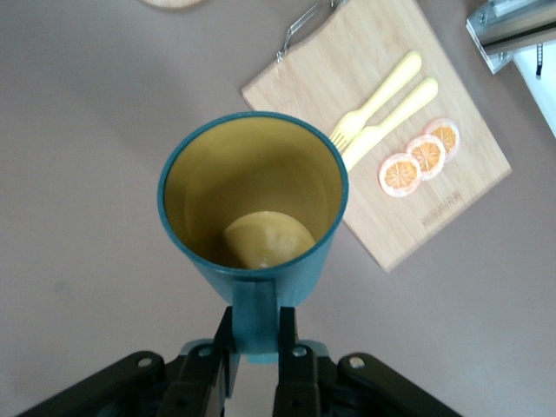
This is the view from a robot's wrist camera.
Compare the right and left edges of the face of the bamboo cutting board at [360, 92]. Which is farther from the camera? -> right
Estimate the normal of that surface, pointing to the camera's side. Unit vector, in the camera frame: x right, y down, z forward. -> [0.13, 0.26, -0.96]
